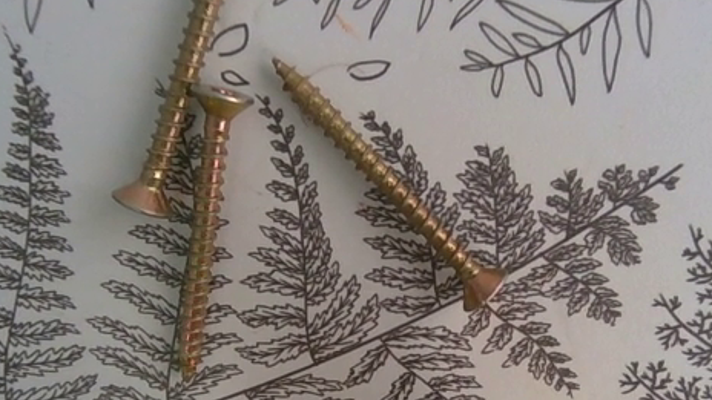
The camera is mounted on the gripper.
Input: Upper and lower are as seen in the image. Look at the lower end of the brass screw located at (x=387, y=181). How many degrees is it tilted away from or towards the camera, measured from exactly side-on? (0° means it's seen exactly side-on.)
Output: 1 degree away
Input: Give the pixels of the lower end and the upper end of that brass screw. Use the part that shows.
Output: (x=494, y=295) and (x=272, y=60)
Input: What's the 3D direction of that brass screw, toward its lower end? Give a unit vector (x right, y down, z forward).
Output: [0.69, 0.72, 0.00]
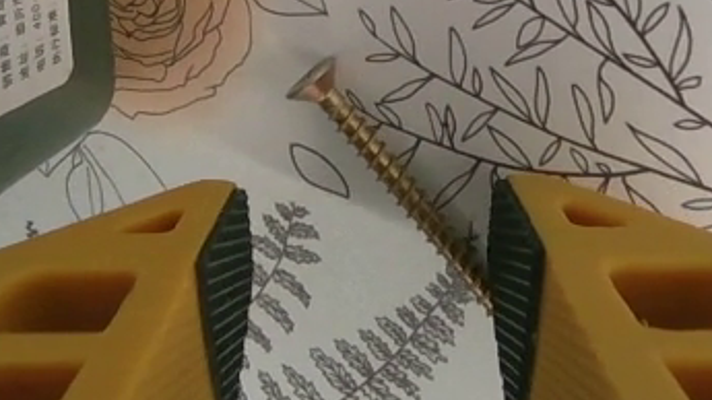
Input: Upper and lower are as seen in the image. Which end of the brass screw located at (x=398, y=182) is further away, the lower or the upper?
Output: Lower
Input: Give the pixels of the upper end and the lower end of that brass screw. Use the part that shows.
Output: (x=308, y=71) and (x=497, y=301)
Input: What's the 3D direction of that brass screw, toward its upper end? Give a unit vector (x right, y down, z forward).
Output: [-0.64, -0.75, -0.16]
